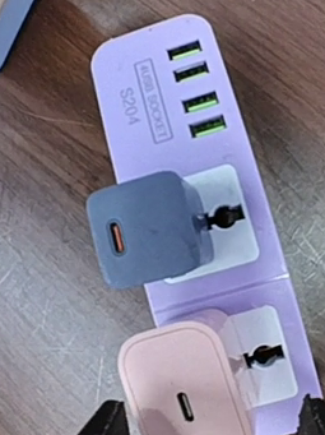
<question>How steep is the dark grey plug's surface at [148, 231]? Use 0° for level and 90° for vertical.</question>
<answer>1 degree</answer>
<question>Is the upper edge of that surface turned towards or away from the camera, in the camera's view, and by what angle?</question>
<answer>away from the camera by 1 degree</answer>
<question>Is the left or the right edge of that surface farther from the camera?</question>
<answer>the left edge</answer>
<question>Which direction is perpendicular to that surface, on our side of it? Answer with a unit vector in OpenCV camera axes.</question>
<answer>[-0.22, -0.06, -0.97]</answer>
